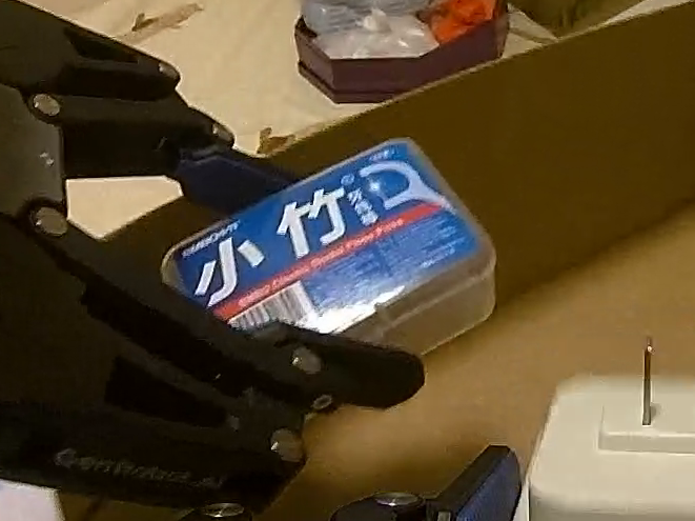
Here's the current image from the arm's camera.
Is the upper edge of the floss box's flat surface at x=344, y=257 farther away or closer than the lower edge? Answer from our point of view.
Farther away
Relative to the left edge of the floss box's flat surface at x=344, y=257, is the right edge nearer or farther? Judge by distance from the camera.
Nearer
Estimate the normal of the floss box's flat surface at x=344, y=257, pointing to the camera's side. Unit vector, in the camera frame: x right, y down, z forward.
[-0.16, -0.61, -0.78]
